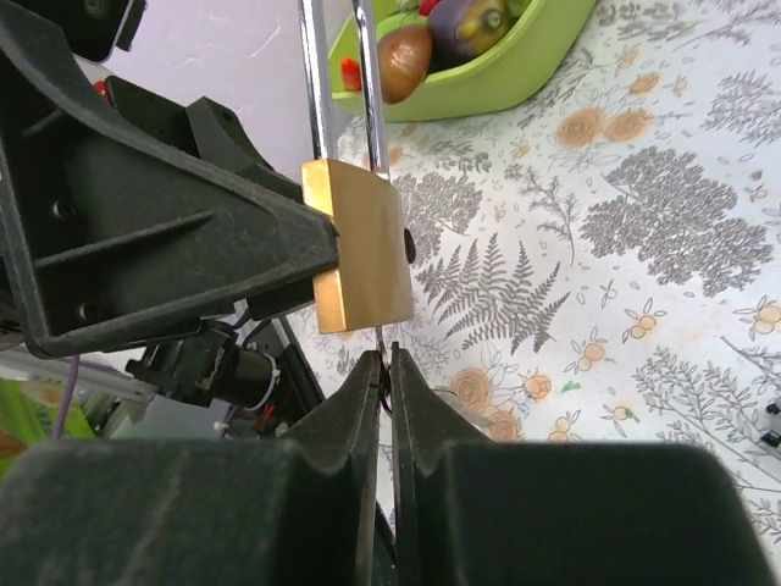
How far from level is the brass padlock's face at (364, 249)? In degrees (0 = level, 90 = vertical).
77 degrees
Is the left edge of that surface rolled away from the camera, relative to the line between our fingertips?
no
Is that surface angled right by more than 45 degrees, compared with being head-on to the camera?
yes
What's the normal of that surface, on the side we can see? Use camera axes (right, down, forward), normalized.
[0.85, -0.03, -0.52]
